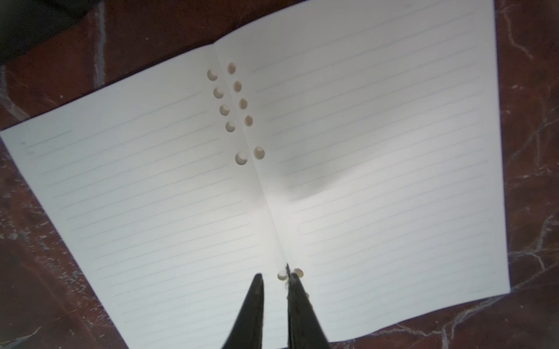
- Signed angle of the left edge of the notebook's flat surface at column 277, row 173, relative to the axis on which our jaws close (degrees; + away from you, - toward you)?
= 1
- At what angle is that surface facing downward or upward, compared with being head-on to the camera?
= downward by 15°
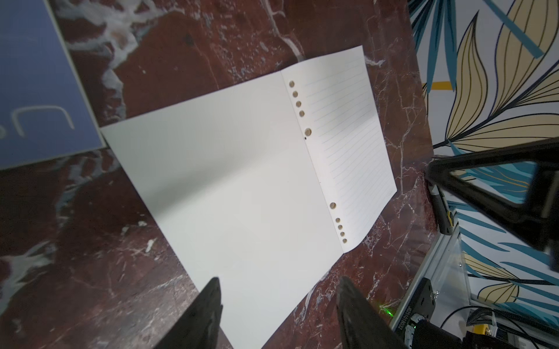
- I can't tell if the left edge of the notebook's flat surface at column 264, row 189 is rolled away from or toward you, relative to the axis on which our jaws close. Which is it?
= toward me
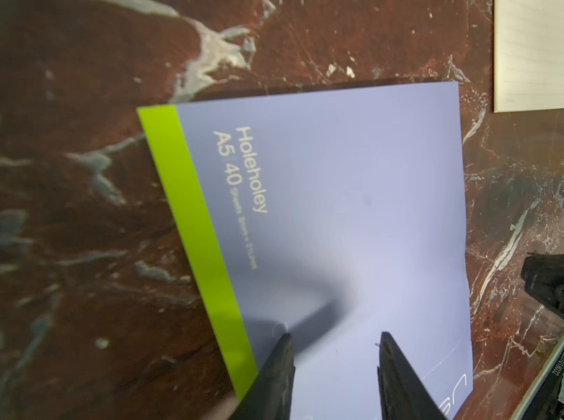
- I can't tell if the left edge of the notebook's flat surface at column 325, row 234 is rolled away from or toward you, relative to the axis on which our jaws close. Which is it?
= toward me
